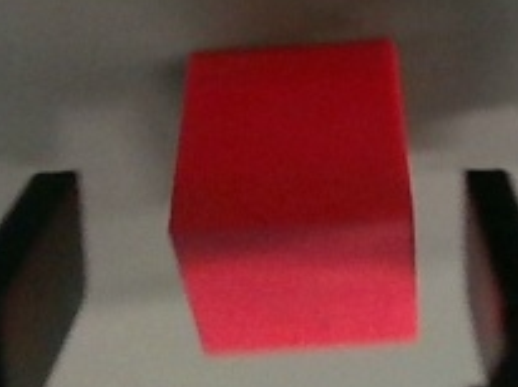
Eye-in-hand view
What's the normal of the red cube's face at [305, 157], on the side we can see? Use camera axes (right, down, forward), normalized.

[-0.13, -0.48, -0.87]

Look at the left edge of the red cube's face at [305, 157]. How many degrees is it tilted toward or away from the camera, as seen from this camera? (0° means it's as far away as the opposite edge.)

Away from the camera by 6 deg.

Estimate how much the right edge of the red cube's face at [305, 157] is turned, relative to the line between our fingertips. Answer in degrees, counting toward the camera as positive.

4

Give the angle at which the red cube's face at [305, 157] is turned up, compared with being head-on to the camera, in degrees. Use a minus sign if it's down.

30

